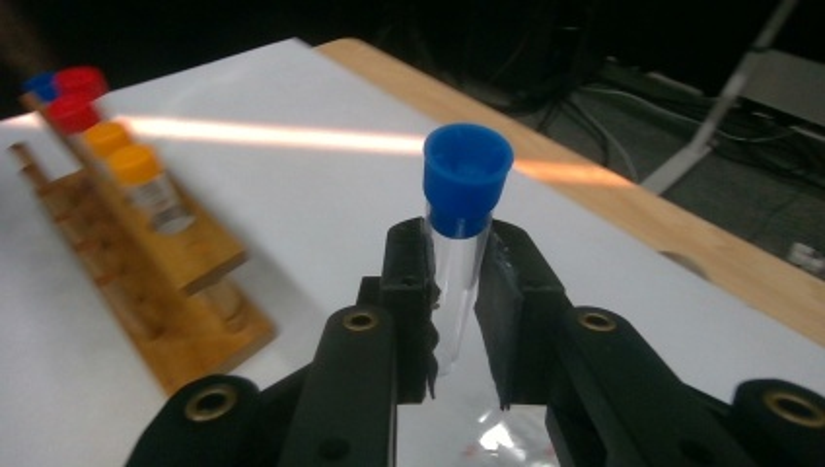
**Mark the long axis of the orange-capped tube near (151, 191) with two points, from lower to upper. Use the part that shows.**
(177, 231) and (122, 148)

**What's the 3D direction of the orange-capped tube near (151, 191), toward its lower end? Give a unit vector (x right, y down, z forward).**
(0.02, 0.66, 0.75)

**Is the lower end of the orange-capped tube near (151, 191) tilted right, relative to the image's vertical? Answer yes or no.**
yes

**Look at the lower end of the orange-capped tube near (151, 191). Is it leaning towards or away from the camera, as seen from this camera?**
away

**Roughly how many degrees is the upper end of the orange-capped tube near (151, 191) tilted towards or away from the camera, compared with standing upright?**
1 degree away

